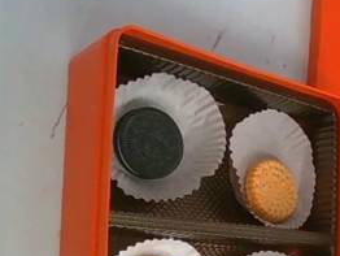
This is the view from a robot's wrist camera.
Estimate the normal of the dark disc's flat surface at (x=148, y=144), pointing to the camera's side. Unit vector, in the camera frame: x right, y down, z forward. x=0.50, y=-0.18, z=-0.85
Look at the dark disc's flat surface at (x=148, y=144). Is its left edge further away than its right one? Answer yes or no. No.
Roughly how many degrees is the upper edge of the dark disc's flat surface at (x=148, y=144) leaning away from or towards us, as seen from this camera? 10° away.
